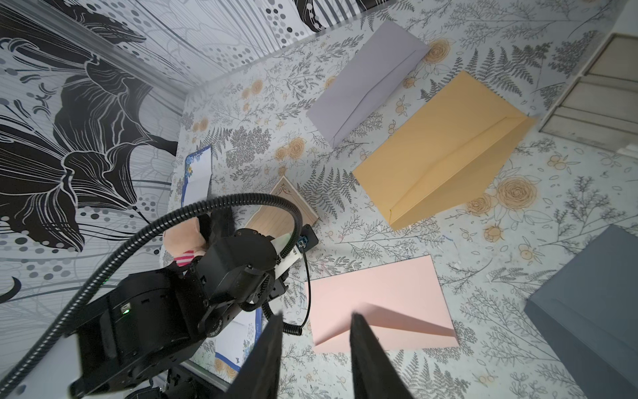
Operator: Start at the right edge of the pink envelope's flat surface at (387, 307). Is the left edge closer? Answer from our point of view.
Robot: no
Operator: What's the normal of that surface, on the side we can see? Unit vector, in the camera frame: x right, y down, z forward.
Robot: [-0.49, -0.17, -0.85]
